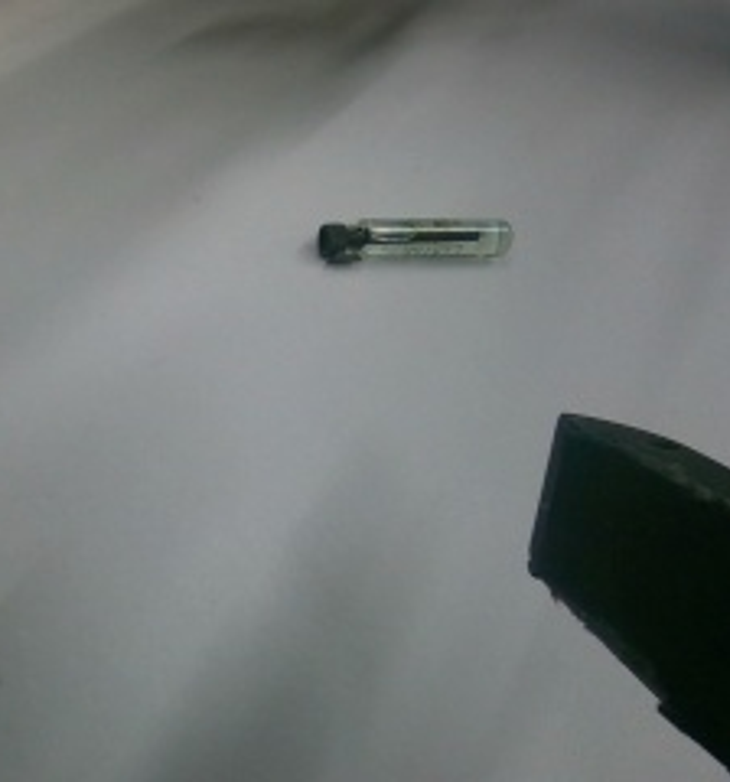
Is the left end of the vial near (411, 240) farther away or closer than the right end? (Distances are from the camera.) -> Closer.
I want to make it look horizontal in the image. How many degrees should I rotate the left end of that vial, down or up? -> Turn it 1° up.
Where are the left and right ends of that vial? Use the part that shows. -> (317, 241) and (512, 239)
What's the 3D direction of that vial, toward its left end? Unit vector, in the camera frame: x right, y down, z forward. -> x=-0.90, y=0.04, z=-0.43
